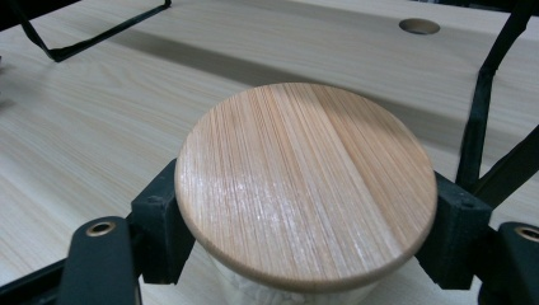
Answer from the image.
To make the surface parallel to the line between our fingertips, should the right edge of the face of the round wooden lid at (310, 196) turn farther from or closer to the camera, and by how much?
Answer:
0°
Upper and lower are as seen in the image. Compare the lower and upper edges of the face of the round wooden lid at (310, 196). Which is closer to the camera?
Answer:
the lower edge
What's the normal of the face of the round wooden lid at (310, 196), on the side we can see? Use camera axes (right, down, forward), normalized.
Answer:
(0.01, -0.68, -0.73)
